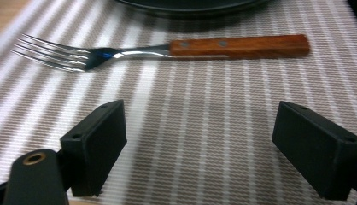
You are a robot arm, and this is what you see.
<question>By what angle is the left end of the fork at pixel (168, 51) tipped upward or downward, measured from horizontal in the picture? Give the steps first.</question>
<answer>Ends: left (14, 61); right (310, 43)
Result: Downward by 3°</answer>
